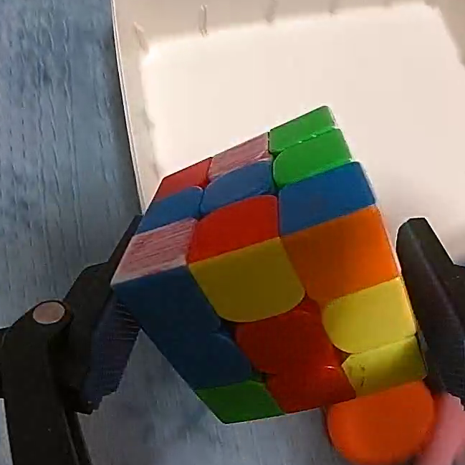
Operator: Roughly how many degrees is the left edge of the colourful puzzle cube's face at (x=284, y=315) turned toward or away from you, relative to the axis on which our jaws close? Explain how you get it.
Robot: Normal (right, down, forward): (-0.16, 0.50, -0.85)
Line between the fingertips: (1.00, 0.02, -0.09)
Result: Away by 5 degrees.
